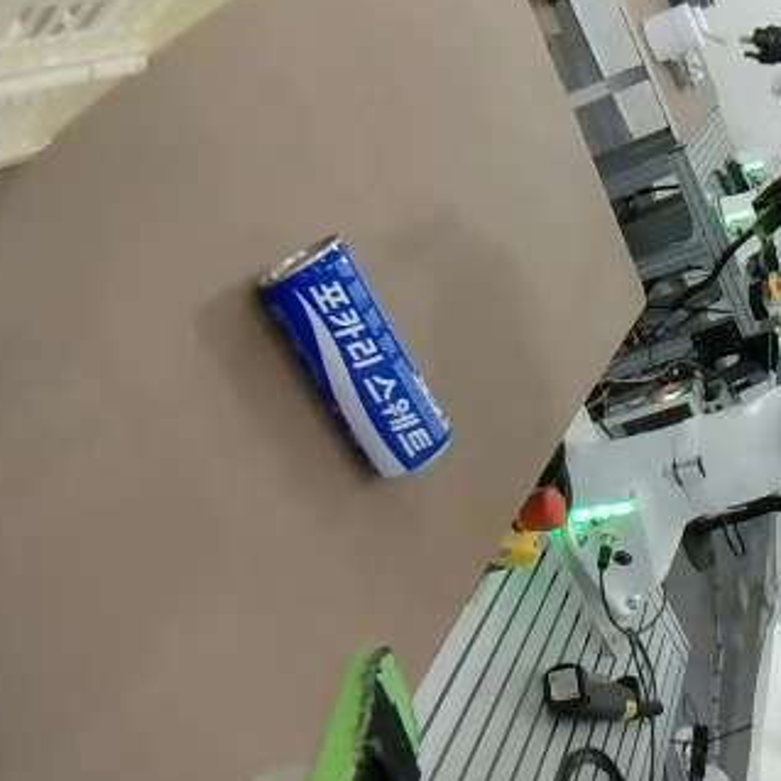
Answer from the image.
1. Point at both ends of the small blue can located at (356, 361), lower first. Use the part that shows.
(422, 466) and (292, 254)
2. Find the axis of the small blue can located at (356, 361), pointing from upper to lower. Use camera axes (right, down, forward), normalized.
[0.51, 0.81, 0.28]
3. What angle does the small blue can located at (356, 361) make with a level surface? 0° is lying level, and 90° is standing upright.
2 degrees
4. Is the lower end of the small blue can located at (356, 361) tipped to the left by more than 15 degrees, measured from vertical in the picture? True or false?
false
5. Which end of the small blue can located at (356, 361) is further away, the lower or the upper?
lower
